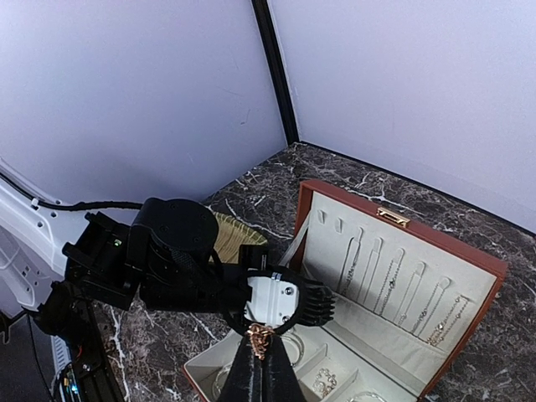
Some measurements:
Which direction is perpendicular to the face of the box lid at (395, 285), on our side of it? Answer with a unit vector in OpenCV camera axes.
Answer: x=-0.77, y=0.27, z=-0.58
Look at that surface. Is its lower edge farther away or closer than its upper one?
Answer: farther away
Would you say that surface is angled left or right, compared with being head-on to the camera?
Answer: left
